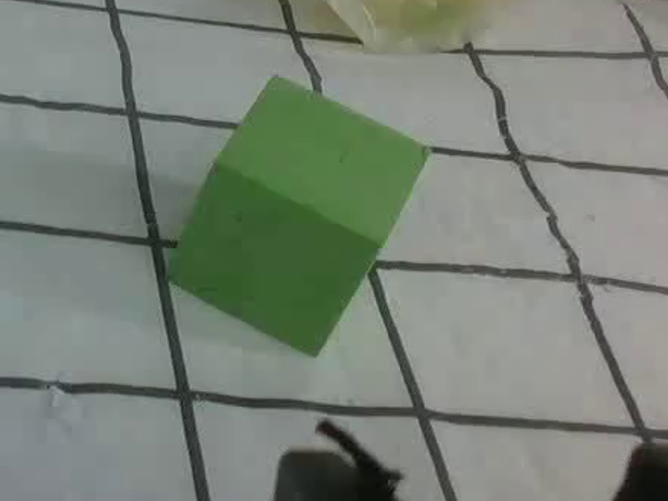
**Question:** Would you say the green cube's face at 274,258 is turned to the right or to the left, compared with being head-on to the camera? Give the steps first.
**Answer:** Normal (right, down, forward): x=-0.30, y=0.56, z=-0.78
Result: Left

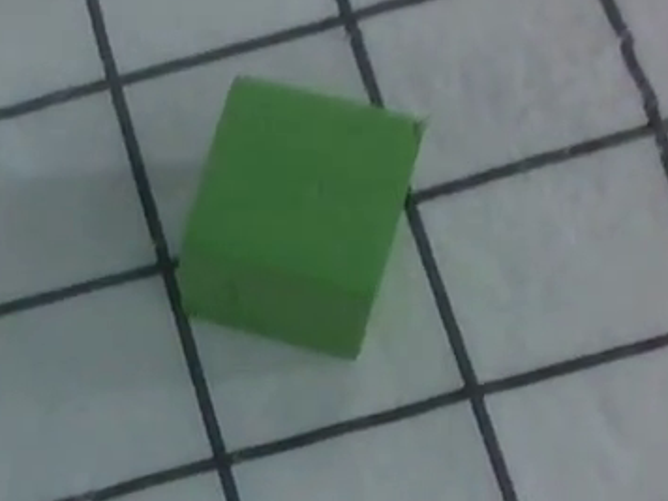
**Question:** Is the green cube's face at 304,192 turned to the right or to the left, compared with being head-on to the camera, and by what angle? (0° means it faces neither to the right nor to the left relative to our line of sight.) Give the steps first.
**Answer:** Normal (right, down, forward): x=0.05, y=-0.34, z=-0.94
Result: 2° right

